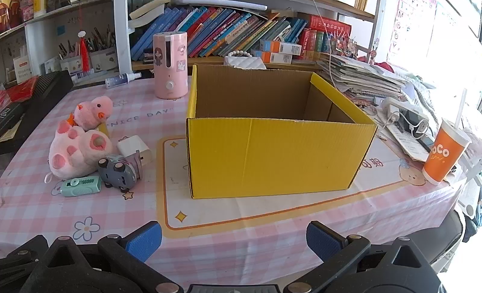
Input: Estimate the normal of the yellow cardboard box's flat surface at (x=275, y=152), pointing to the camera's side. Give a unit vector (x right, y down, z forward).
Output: [0.17, 0.57, -0.80]
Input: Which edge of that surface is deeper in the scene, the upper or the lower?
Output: The lower edge.
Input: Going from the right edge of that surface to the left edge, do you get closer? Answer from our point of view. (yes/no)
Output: Yes.
